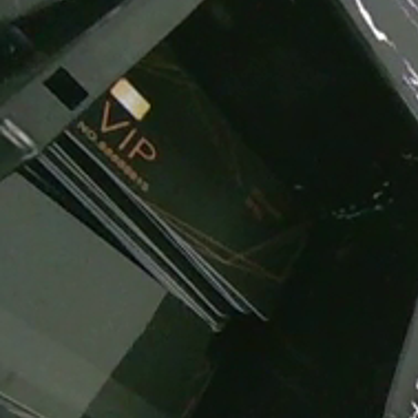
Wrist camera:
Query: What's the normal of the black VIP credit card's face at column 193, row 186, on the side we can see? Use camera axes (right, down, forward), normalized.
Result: [0.72, -0.30, -0.63]
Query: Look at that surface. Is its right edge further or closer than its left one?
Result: Further
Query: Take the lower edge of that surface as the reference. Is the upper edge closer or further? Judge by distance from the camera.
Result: Further
